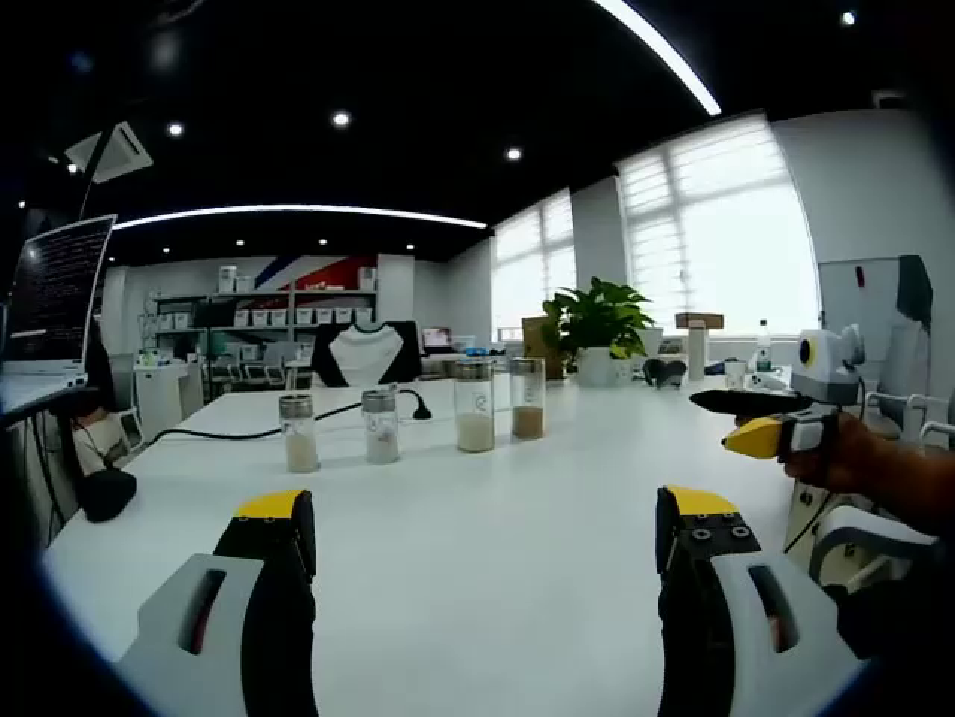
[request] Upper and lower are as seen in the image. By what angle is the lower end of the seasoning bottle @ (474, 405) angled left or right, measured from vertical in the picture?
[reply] Right by 2°
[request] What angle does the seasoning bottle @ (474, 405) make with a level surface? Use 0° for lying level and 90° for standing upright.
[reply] 89°
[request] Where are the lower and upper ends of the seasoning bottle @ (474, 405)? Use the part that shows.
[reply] (476, 451) and (473, 359)
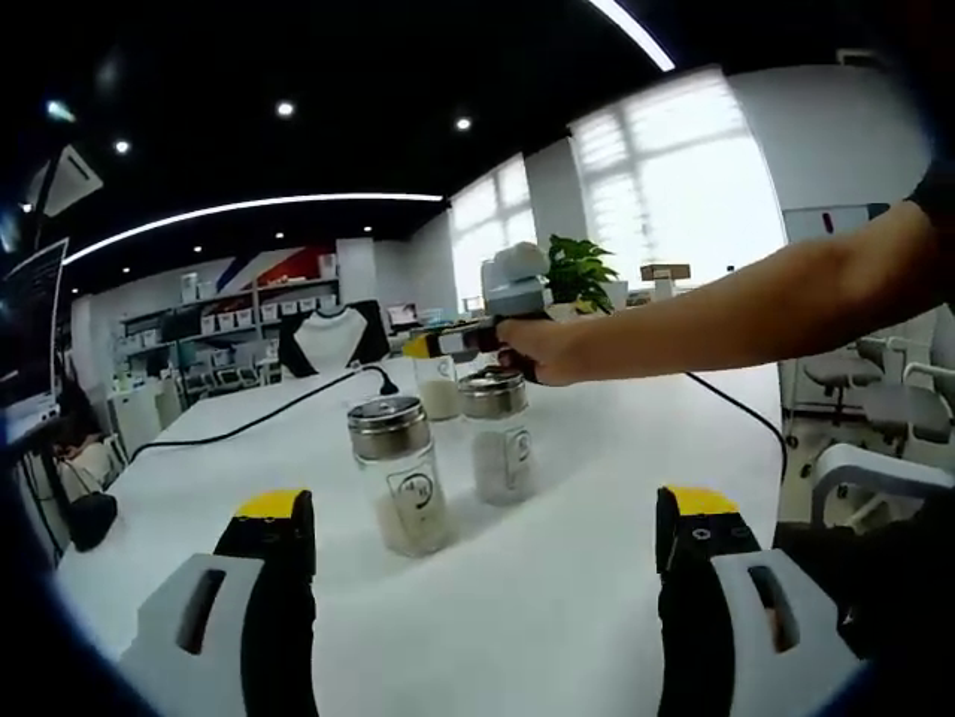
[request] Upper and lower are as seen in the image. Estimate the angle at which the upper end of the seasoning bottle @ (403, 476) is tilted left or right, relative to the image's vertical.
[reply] Left by 14°
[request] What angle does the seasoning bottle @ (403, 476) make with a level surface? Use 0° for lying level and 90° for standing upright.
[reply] 87°
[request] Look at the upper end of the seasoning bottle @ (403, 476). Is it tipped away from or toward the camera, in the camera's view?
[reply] Toward the camera
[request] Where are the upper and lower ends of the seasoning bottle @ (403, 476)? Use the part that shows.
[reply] (386, 396) and (425, 554)
